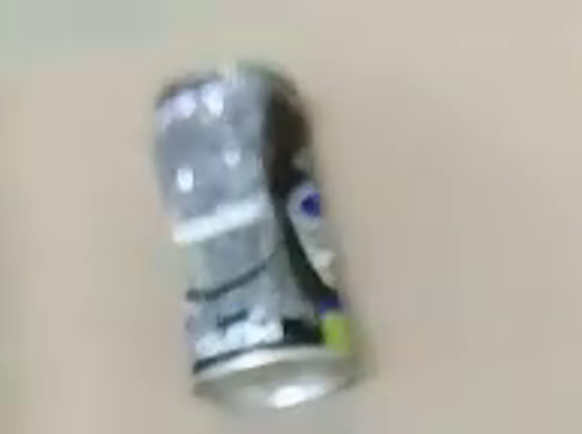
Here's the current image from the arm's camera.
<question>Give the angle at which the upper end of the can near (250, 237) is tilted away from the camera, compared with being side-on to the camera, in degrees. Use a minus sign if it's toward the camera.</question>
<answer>27</answer>
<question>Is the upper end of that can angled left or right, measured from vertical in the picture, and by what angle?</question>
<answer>11 degrees left</answer>
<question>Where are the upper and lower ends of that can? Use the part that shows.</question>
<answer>(215, 69) and (283, 407)</answer>
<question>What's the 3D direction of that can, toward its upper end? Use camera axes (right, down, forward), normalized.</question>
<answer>[-0.18, -0.87, 0.45]</answer>
